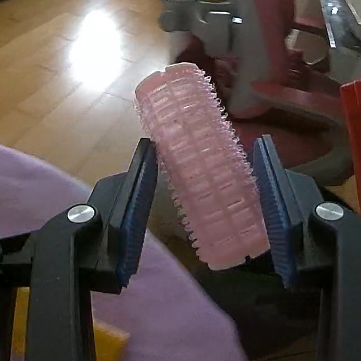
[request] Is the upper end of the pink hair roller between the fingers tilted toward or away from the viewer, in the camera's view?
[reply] Away
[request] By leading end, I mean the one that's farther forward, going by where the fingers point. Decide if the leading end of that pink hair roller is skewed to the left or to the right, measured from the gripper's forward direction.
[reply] Left
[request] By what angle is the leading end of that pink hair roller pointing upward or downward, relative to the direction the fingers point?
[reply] 38 degrees up
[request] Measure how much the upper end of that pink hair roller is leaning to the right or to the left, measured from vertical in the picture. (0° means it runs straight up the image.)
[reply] 24 degrees left
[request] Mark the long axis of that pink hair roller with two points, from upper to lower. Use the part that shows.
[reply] (162,68) and (246,261)
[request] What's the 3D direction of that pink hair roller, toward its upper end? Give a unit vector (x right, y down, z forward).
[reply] [-0.35, -0.89, 0.30]
